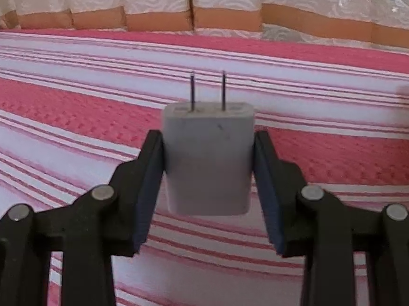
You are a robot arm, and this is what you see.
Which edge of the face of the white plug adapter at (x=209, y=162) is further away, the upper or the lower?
The lower edge
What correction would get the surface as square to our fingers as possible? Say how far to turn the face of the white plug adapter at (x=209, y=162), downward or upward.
Turn it downward by 2°
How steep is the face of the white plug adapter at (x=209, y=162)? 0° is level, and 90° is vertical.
72°
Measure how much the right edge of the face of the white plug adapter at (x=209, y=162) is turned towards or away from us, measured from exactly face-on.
Towards us by 2°
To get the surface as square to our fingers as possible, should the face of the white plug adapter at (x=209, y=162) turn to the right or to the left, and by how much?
Turn it to the right by 2°
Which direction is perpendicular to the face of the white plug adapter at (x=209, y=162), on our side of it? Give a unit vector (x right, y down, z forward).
(-0.04, 0.51, -0.86)
